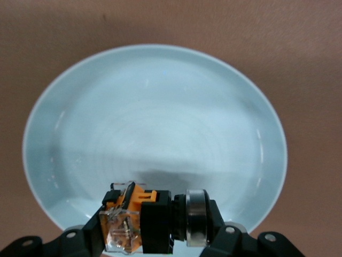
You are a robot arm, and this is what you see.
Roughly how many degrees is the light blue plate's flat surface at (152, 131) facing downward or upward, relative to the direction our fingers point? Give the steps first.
Normal (right, down, forward): [-0.02, 0.40, -0.91]
Fingers: [0.01, -0.08, 1.00]
Result: down by 19°
